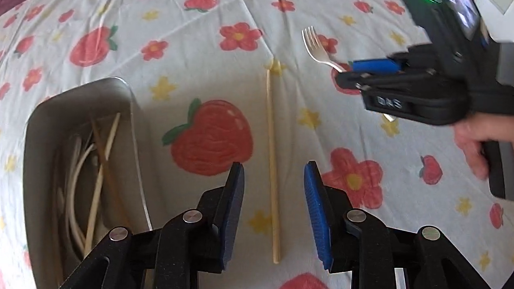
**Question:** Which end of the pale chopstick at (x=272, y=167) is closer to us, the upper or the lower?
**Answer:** the lower end

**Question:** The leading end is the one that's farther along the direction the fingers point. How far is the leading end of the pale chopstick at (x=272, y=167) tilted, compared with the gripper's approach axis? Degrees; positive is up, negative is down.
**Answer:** 42

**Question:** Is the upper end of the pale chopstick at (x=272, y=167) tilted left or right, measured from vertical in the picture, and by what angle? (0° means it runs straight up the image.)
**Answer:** left by 3 deg

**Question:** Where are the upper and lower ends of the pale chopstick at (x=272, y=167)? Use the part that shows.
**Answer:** (x=268, y=69) and (x=278, y=263)

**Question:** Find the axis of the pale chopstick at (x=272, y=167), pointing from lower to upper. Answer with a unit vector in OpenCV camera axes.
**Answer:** [-0.02, -0.91, 0.41]

